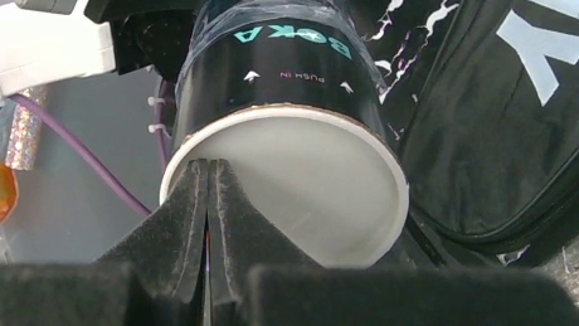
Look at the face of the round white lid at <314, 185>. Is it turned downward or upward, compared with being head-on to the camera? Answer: Downward.
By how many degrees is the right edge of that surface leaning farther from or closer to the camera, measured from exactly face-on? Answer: Farther from the camera by 6°.
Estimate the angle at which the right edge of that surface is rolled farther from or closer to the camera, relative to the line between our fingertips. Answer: Closer to the camera by 4°.
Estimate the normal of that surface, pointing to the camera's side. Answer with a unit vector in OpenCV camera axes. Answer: (0.05, 0.53, -0.85)
